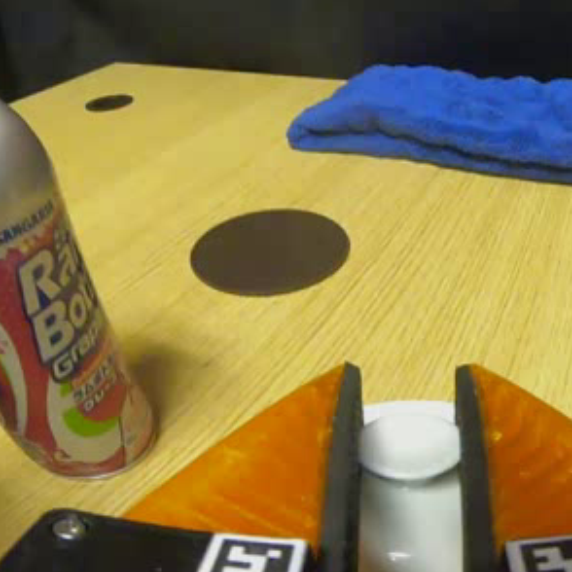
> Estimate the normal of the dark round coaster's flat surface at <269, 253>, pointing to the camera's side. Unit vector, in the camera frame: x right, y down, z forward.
[-0.15, -0.77, -0.62]
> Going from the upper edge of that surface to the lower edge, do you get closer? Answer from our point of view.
yes
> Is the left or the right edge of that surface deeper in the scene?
the left edge
